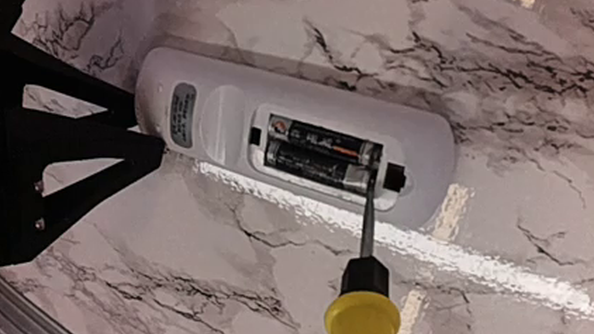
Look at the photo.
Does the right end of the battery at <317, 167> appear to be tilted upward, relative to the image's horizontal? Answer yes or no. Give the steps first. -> Ends: right <368, 183>; left <266, 151>
Result: no
